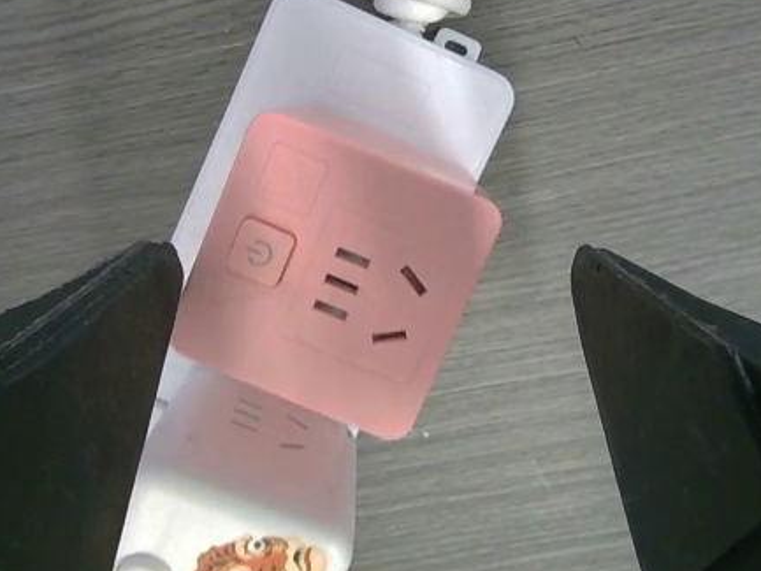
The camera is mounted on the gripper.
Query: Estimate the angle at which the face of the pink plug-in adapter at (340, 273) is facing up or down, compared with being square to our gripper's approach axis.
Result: Up by 44°
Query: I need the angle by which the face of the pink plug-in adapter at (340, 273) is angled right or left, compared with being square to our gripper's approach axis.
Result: Left by 2°
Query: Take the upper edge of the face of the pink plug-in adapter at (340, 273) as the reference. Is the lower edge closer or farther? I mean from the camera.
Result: Farther
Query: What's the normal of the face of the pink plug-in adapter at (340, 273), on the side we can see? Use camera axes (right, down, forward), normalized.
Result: x=-0.02, y=0.27, z=-0.96
